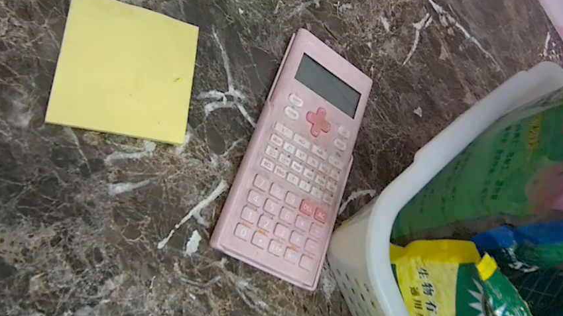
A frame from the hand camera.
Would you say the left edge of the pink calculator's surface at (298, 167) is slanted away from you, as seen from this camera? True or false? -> False.
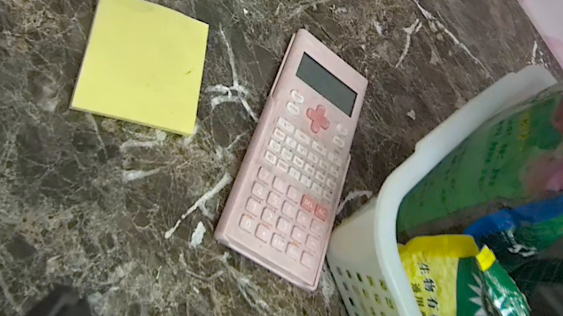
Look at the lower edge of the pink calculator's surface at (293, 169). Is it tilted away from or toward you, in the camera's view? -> Toward.
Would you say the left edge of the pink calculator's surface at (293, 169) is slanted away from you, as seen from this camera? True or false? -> False.
